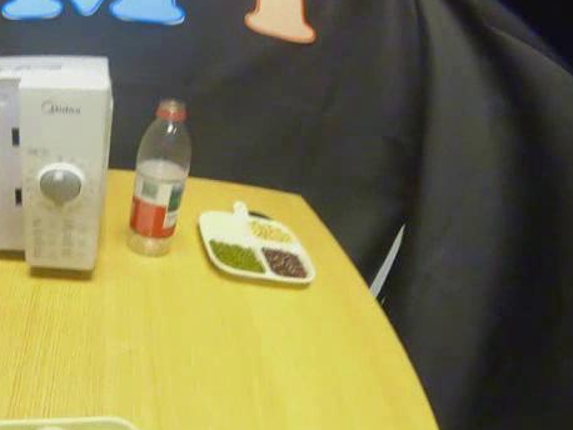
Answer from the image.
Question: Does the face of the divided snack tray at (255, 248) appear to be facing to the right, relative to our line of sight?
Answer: Yes.

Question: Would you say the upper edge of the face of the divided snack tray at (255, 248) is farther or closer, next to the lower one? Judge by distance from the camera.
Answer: Farther.

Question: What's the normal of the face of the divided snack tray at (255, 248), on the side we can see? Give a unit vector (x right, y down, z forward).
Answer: x=0.33, y=-0.83, z=-0.45

